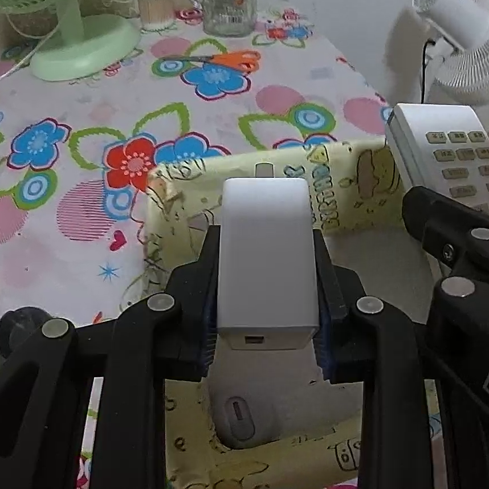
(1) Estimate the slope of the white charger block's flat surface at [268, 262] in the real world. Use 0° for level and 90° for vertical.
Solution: 3 degrees
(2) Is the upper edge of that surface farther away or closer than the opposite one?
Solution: Farther away
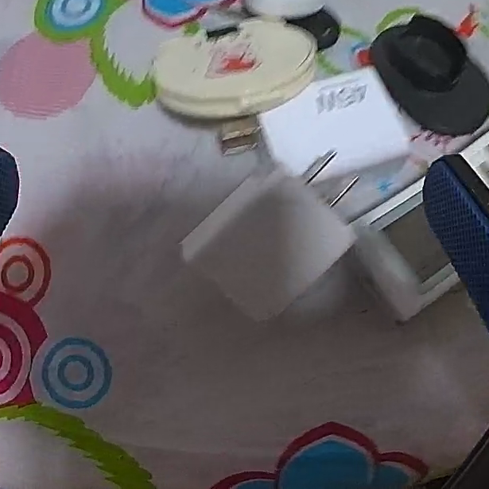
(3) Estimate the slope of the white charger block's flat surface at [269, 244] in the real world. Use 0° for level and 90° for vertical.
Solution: 30 degrees
